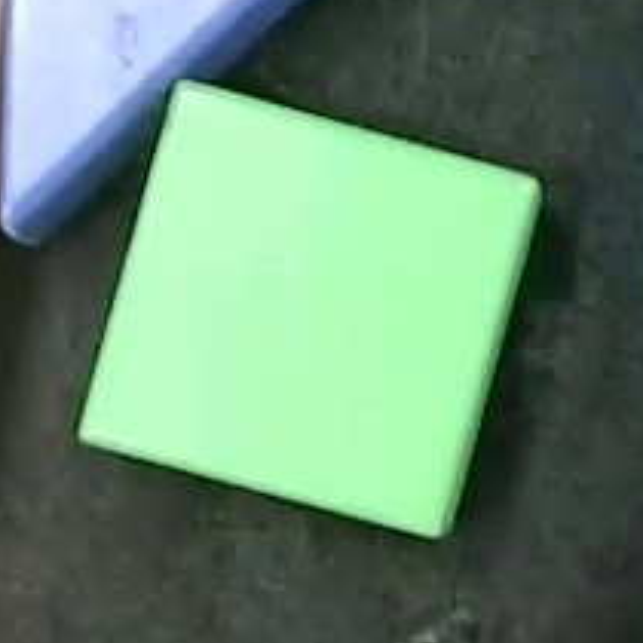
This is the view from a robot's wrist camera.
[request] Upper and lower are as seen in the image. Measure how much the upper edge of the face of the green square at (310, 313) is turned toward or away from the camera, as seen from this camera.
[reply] away from the camera by 6 degrees
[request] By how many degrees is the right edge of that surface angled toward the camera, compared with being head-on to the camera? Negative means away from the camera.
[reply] 11
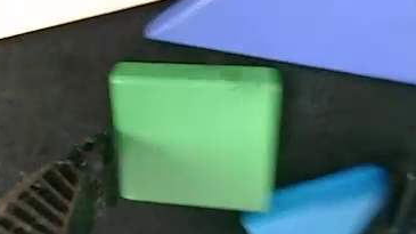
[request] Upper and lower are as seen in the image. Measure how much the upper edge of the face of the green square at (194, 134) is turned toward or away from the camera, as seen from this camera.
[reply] toward the camera by 35 degrees
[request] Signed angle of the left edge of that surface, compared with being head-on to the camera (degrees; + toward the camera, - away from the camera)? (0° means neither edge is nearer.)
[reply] -4
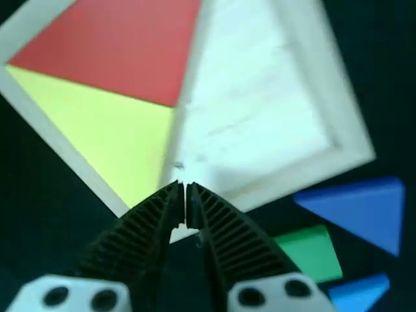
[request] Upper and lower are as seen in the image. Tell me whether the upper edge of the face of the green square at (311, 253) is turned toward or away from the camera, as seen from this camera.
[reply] toward the camera
